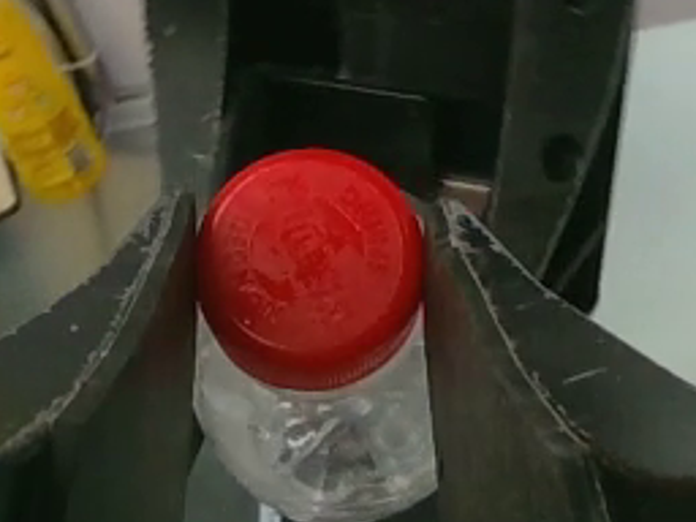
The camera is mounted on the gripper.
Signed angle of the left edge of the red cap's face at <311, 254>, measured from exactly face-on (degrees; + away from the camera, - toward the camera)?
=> 3
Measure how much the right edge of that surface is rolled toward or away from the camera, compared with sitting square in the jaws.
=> toward by 1°
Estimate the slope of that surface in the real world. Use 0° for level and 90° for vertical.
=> 30°
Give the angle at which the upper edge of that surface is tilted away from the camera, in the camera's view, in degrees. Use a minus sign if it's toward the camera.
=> 13
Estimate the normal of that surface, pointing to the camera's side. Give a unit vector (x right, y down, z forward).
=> [-0.01, -0.23, -0.97]
